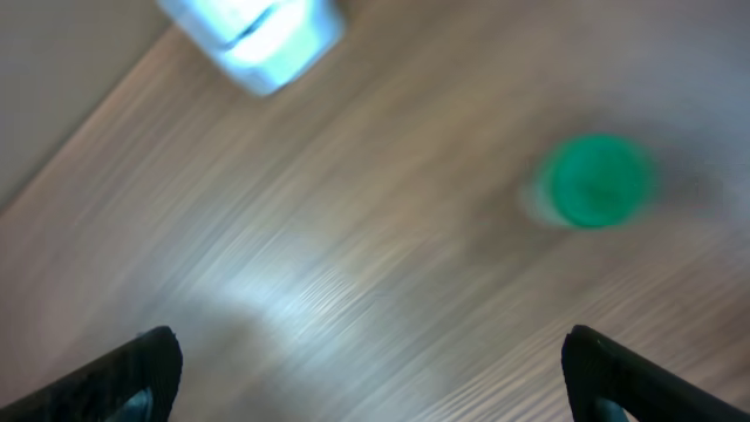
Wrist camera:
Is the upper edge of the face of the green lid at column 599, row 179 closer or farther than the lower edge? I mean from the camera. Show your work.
Normal (right, down, forward): (-0.22, -0.09, -0.97)
Result: Farther
